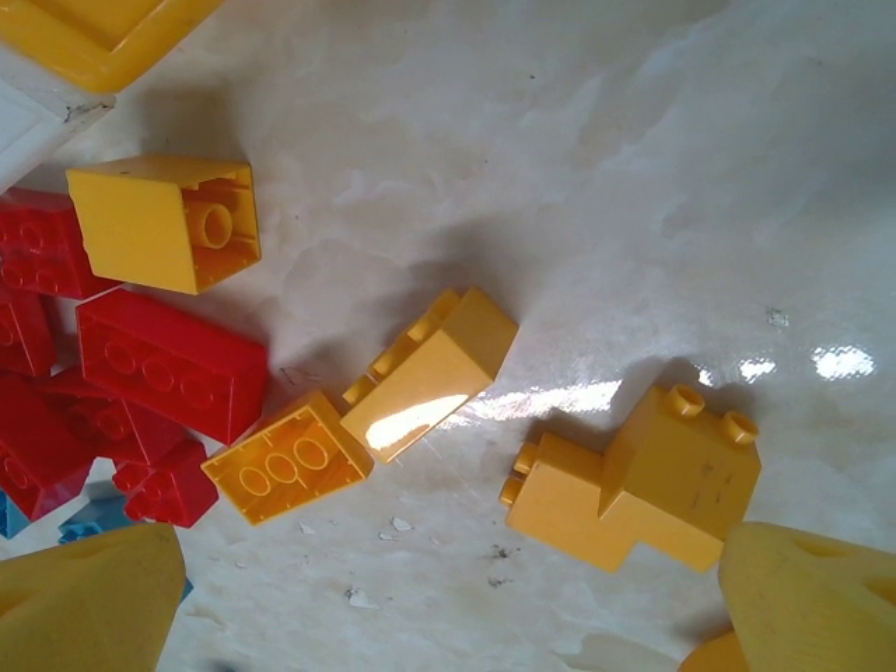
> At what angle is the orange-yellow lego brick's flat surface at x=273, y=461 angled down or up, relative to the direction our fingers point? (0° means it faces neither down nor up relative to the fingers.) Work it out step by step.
Normal (right, down, forward): x=-0.27, y=0.43, z=-0.86
Fingers: x=0.00, y=-0.42, z=0.91
Result: 1 deg down
